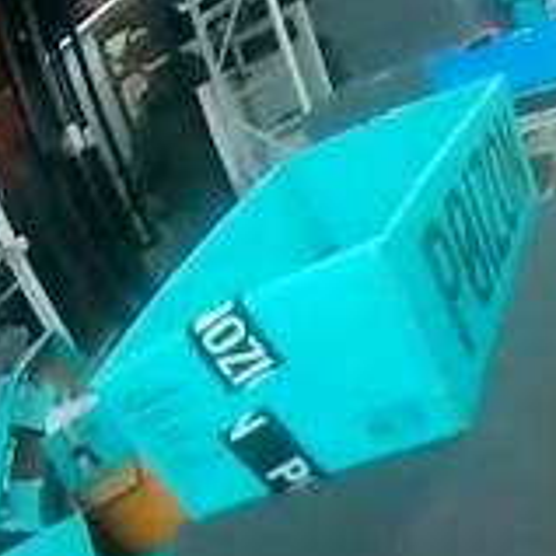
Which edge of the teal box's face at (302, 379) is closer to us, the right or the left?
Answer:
Right
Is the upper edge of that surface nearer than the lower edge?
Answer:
Yes
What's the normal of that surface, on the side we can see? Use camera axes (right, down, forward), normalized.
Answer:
[-0.34, 0.49, -0.80]
